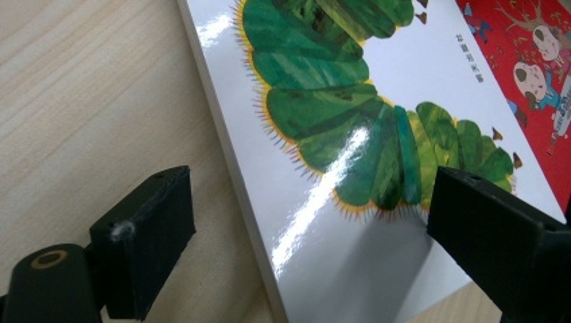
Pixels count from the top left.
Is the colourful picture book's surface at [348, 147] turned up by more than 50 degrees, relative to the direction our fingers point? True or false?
false
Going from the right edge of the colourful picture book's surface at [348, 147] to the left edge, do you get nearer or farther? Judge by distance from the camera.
nearer
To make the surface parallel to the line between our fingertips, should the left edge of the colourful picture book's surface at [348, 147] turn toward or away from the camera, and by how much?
turn it 17 degrees away from the camera
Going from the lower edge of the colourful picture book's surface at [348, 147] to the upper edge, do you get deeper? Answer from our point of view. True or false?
true
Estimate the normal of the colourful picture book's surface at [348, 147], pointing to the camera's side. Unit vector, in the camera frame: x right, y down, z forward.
[0.29, -0.24, -0.93]
